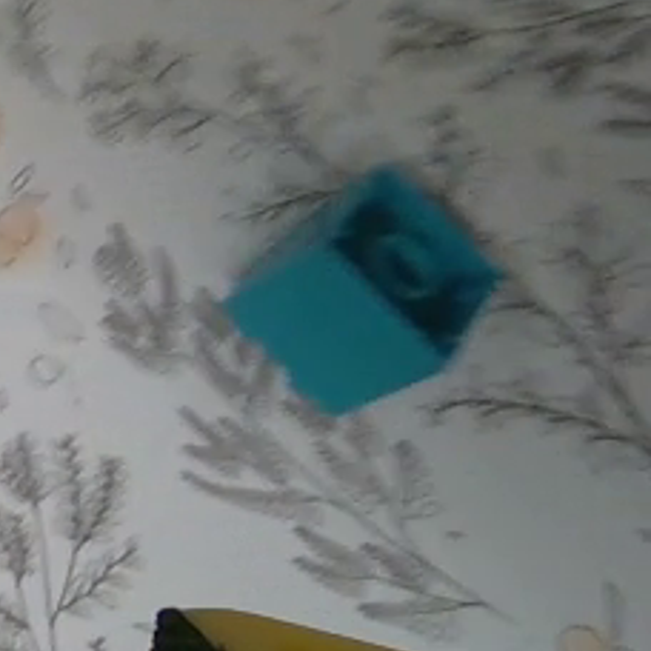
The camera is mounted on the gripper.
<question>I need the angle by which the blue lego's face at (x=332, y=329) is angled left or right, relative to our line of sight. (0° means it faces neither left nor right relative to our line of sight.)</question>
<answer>22° left</answer>
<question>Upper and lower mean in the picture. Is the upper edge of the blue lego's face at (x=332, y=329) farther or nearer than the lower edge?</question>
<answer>nearer</answer>
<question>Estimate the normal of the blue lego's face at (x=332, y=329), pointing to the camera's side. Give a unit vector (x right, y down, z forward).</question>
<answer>(-0.31, 0.55, -0.78)</answer>
